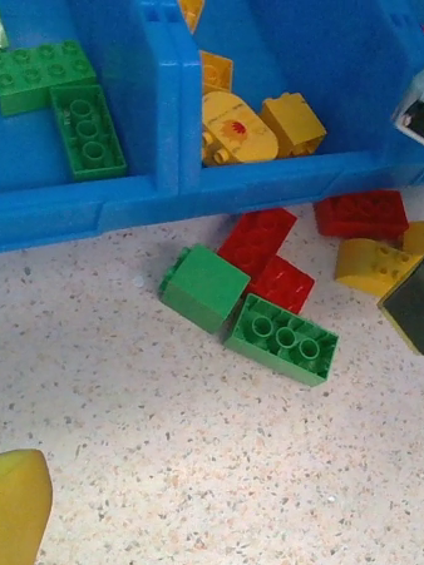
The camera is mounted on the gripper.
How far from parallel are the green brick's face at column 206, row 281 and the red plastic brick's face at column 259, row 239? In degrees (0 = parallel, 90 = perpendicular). 3 degrees.
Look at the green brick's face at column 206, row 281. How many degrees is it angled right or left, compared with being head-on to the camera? Right by 14 degrees.
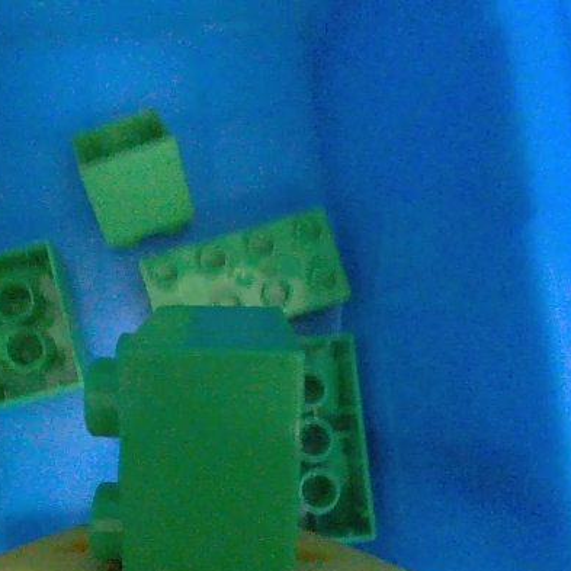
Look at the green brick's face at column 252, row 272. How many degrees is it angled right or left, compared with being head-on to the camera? Right by 5 degrees.
